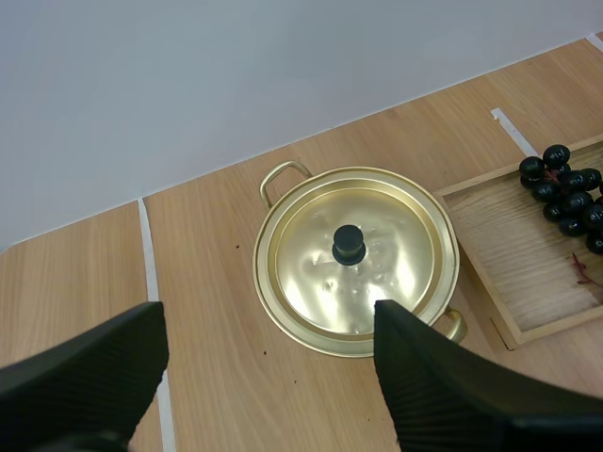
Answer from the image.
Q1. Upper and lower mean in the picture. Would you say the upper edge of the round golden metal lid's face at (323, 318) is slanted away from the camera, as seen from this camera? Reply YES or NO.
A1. YES

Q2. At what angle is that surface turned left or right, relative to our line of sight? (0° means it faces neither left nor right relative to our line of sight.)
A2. left by 9°

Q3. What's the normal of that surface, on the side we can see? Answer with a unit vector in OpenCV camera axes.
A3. (-0.21, -0.46, -0.86)

